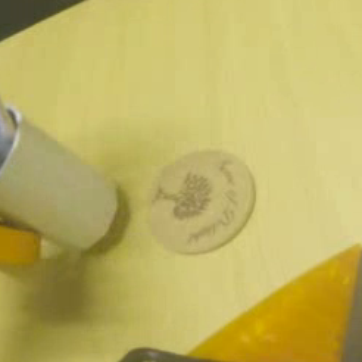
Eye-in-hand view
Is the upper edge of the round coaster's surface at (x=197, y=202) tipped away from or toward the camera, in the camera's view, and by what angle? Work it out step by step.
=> Normal (right, down, forward): x=-0.51, y=-0.47, z=-0.73
Result: 29° away from the camera.
